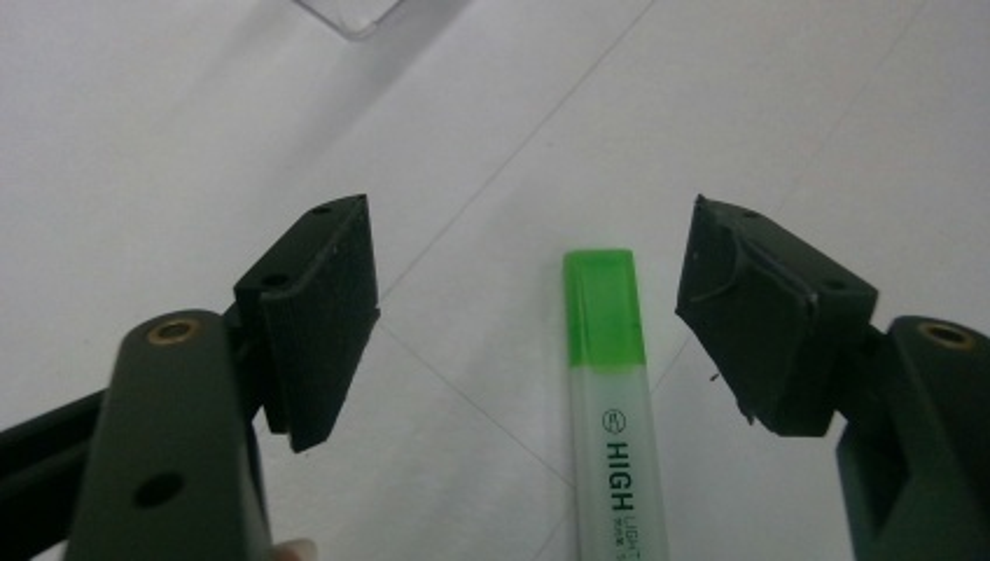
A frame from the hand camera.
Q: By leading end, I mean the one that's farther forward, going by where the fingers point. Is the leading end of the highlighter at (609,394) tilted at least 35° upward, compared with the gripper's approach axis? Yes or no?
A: Yes
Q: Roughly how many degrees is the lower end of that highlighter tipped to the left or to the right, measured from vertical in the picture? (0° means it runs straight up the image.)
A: Right by 5°
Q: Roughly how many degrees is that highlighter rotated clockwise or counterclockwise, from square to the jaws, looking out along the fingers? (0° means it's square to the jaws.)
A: CCW by 2°
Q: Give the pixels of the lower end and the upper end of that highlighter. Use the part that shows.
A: (625,560) and (595,249)
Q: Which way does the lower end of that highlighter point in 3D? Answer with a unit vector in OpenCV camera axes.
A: x=0.03, y=0.95, z=-0.32
